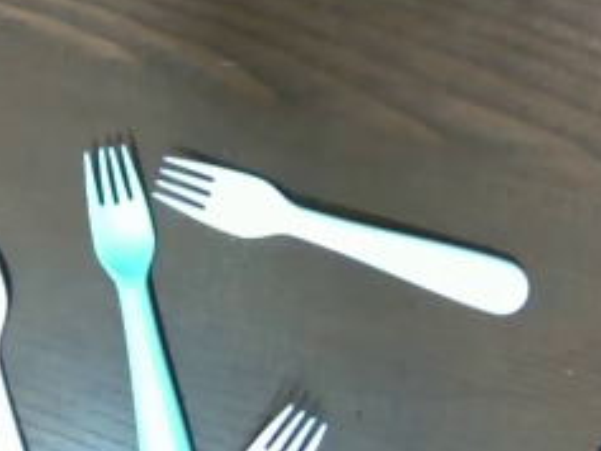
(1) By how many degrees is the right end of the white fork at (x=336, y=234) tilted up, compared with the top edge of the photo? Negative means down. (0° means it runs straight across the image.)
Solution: -18
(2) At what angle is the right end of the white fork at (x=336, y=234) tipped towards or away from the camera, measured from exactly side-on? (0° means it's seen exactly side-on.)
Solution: away by 8 deg
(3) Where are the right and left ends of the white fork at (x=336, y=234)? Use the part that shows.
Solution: (x=527, y=295) and (x=158, y=177)
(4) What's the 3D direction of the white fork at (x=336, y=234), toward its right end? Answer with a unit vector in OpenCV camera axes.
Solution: (0.95, 0.30, 0.08)
